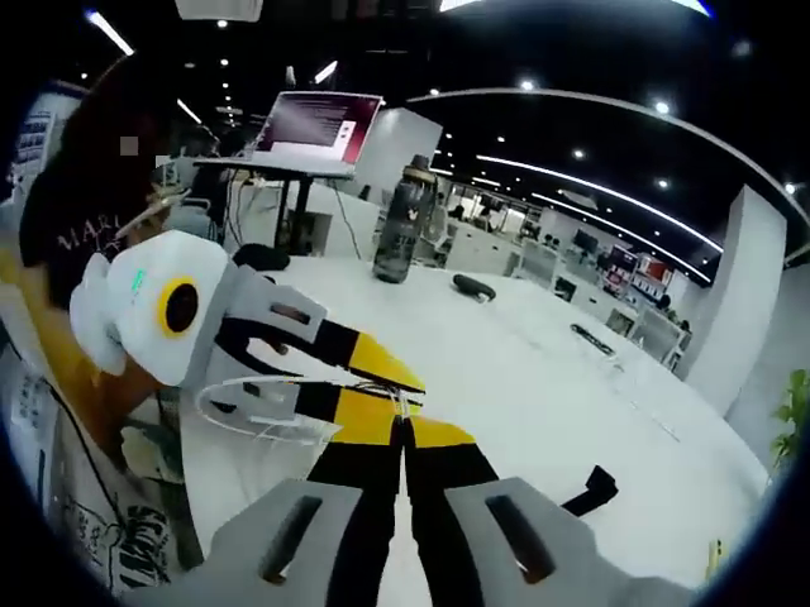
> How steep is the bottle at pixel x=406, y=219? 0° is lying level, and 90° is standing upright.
86°.
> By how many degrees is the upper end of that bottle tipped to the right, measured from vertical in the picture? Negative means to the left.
18
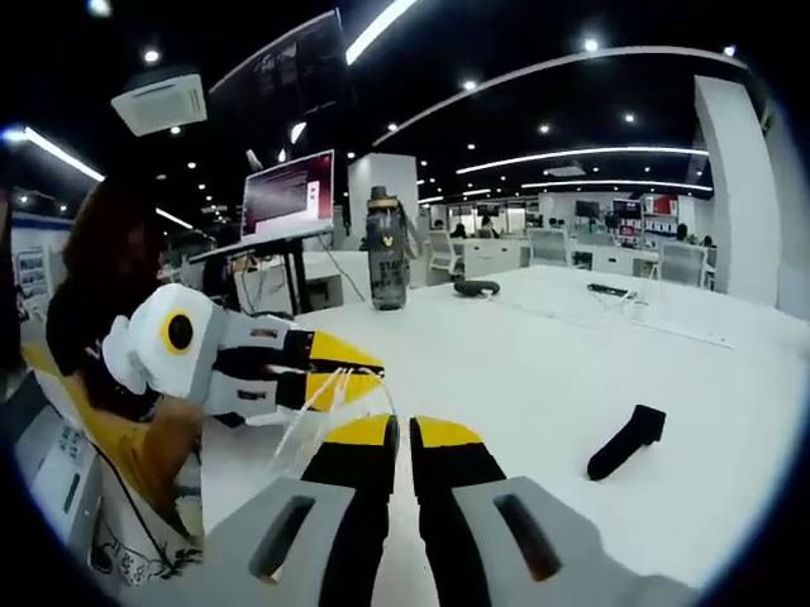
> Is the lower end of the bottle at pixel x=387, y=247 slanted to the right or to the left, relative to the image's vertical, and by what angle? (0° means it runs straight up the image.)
3° right.
